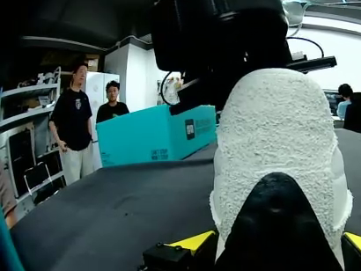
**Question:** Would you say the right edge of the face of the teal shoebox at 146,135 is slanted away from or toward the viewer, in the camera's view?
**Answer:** Toward.

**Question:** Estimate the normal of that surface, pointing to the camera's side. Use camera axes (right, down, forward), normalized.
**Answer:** x=-0.47, y=0.13, z=-0.87

